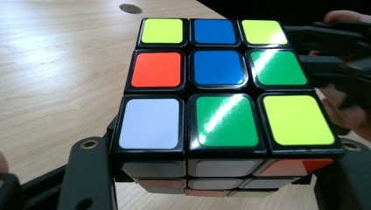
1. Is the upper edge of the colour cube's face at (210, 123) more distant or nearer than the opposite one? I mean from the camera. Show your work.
Normal (right, down, forward): [-0.02, -0.51, -0.86]
Result: More distant
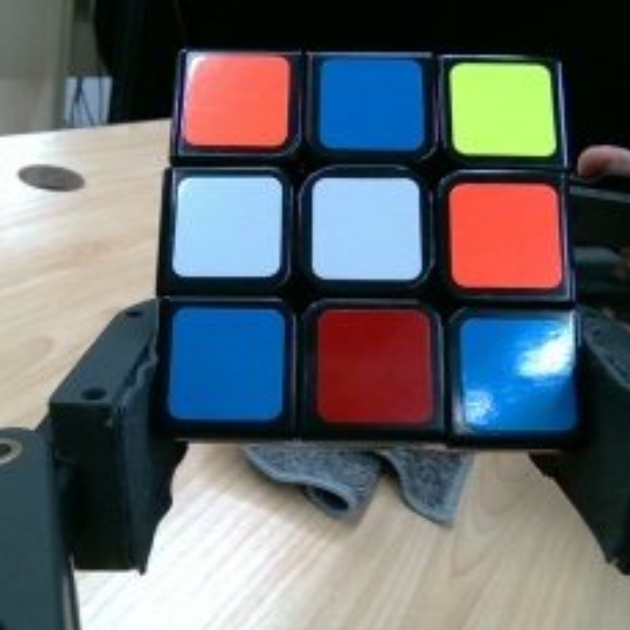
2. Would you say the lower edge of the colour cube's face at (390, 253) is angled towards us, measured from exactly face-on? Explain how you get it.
Normal (right, down, forward): [-0.02, -0.18, -0.98]
Result: Yes
